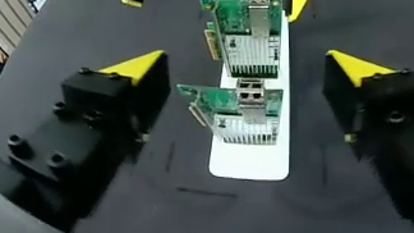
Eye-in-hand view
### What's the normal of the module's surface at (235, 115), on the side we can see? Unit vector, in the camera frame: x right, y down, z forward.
x=-0.10, y=0.93, z=-0.35

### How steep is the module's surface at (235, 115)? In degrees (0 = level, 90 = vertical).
87°.

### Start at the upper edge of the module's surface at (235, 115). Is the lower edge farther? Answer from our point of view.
Yes.

